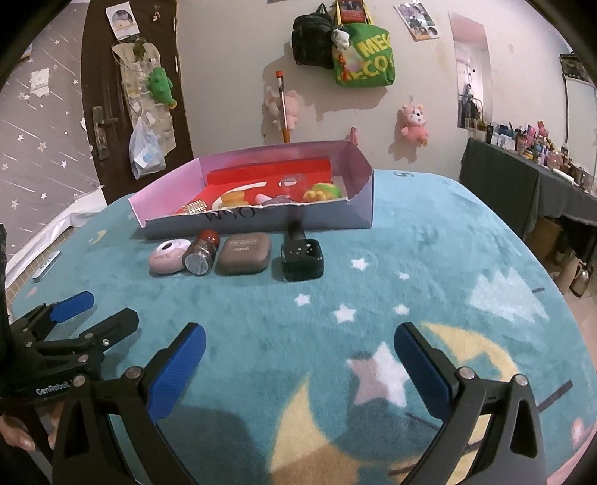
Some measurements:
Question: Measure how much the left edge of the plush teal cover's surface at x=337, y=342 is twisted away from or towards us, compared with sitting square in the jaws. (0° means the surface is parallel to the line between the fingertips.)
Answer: Away from us by 6 degrees

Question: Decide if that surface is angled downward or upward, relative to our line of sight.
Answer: Upward

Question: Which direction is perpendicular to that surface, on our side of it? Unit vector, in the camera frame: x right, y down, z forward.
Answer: x=-0.10, y=-0.84, z=-0.54

